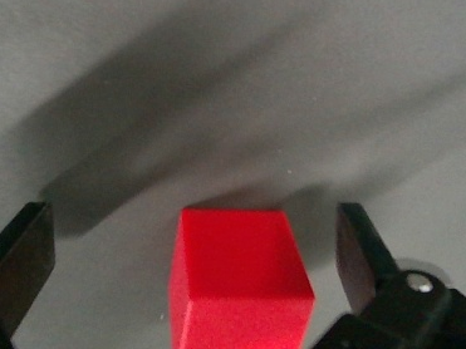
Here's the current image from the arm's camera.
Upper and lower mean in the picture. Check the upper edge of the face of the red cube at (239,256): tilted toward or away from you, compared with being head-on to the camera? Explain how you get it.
Normal (right, down, forward): x=0.14, y=-0.79, z=-0.59
Result: Away from me.
